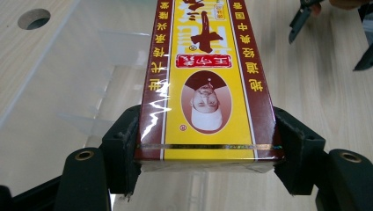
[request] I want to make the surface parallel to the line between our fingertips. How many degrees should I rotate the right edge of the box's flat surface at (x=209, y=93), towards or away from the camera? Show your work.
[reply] Normal (right, down, forward): x=0.01, y=-0.47, z=-0.88
Line between the fingertips: x=1.00, y=0.00, z=0.00
Result: Turn it 1 deg towards the camera
